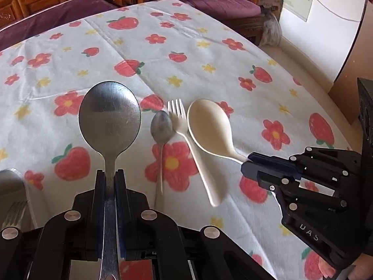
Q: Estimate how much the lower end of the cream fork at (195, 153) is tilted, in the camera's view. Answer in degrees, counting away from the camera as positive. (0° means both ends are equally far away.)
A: -22
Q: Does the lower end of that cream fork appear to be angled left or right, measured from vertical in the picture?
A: Right
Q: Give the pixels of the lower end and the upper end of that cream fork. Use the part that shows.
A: (218, 205) and (168, 101)
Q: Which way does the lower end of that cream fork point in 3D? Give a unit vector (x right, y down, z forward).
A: [0.41, 0.81, -0.42]
